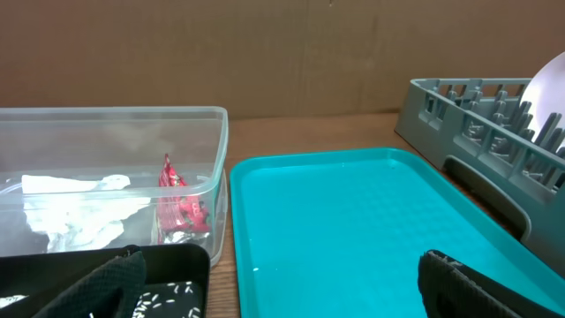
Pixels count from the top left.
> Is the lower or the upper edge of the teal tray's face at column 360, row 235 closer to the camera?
lower
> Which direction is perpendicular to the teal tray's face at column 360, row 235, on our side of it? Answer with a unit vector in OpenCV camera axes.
(0.02, -0.85, -0.52)
